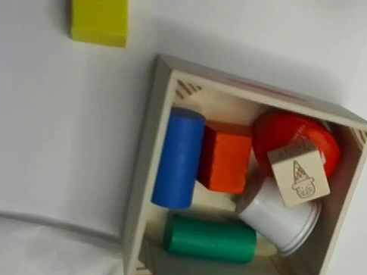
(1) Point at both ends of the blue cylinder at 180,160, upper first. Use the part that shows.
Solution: 190,110 and 170,208
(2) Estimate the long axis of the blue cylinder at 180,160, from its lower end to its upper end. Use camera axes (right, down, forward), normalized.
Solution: [0.22, -0.97, -0.09]
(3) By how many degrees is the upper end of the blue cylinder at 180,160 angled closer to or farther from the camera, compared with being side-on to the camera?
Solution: 7 degrees closer
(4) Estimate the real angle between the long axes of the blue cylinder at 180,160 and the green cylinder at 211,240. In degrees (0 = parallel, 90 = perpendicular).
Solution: 89 degrees
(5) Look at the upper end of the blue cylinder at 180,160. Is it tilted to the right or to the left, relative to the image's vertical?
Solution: Right
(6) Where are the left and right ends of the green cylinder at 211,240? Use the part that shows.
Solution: 164,234 and 256,247
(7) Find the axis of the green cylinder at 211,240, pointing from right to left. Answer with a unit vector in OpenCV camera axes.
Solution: [-0.97, -0.19, -0.16]
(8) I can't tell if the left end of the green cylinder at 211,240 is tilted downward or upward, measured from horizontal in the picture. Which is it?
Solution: Up
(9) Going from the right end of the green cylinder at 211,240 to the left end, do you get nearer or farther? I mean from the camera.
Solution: Nearer
